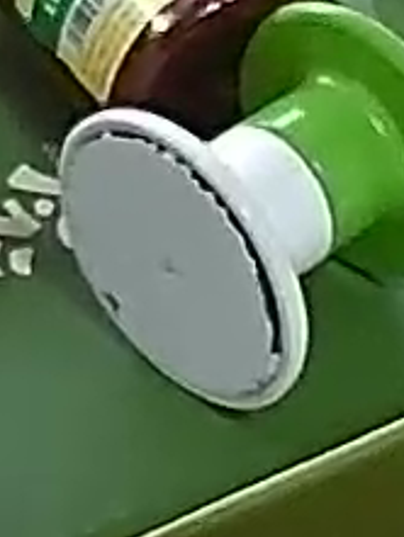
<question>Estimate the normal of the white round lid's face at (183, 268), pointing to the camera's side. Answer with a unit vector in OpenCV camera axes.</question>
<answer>x=-0.71, y=0.48, z=-0.52</answer>
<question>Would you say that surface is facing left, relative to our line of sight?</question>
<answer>Yes.</answer>
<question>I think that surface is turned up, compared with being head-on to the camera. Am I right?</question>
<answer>No.</answer>
